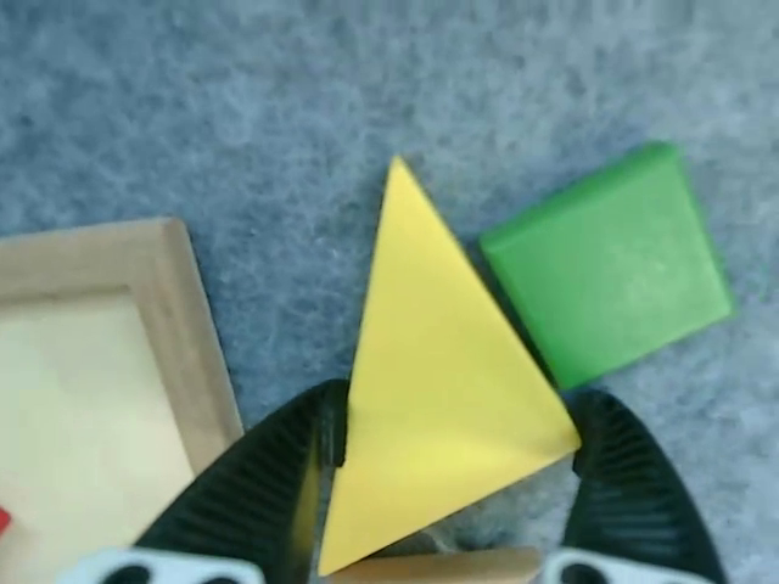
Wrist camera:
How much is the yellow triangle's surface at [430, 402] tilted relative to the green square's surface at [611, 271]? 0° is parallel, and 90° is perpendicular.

5 degrees

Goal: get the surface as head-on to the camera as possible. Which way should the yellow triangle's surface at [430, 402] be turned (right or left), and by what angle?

turn it 5 degrees right

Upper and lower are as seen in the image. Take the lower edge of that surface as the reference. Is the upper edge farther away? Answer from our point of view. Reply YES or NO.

NO

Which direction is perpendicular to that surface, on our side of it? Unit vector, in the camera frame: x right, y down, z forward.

x=-0.14, y=0.31, z=-0.94

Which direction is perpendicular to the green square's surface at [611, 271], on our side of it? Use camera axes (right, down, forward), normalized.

x=-0.07, y=0.33, z=-0.94

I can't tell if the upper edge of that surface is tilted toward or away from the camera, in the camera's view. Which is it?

toward the camera

